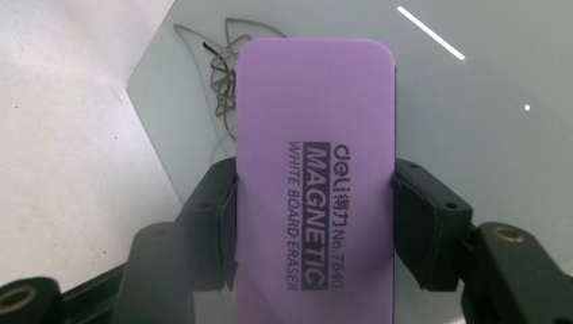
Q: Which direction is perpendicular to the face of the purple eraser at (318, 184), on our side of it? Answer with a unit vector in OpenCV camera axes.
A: [-0.03, -0.03, -1.00]
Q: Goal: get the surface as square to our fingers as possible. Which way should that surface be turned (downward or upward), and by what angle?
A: Turn it 20° downward
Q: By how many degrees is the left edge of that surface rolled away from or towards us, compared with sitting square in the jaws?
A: 2° away from us
